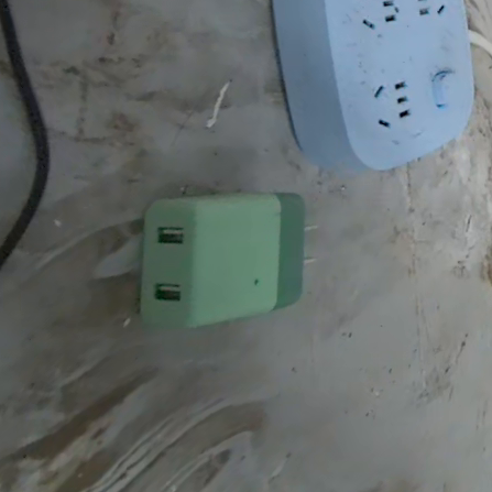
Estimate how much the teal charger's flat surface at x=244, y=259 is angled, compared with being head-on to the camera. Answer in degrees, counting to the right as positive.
40
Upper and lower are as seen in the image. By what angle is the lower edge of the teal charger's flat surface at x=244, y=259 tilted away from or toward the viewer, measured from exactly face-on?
away by 4 degrees
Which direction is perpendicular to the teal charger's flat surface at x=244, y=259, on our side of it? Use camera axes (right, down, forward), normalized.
[0.64, 0.05, -0.77]
